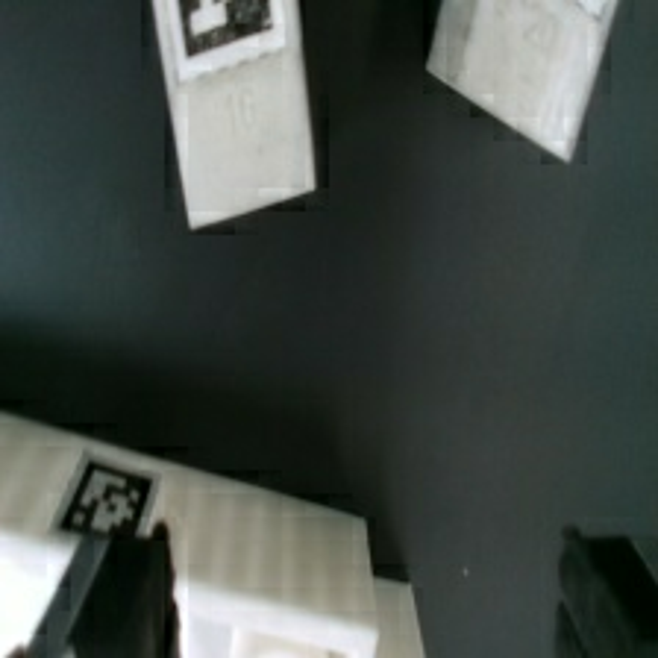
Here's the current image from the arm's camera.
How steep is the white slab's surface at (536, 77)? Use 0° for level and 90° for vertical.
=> 0 degrees.
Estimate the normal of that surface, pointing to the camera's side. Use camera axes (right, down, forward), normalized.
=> (0.05, 0.36, -0.93)
